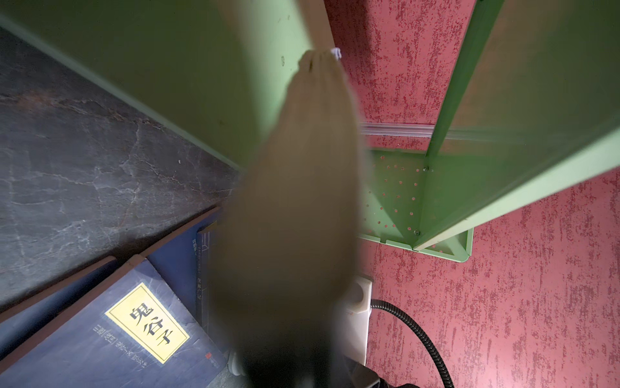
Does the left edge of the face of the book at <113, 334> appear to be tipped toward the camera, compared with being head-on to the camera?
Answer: yes
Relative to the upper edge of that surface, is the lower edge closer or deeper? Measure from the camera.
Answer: deeper
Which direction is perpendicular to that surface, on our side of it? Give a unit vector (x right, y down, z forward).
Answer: (0.84, 0.20, -0.50)
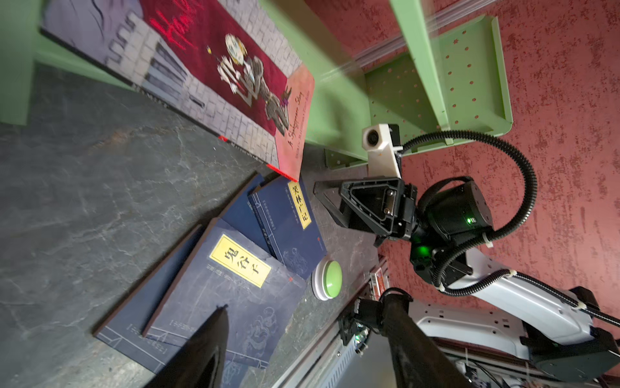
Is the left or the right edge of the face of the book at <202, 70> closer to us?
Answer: left
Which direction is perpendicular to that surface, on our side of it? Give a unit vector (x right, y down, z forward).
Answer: (0.81, -0.05, -0.58)
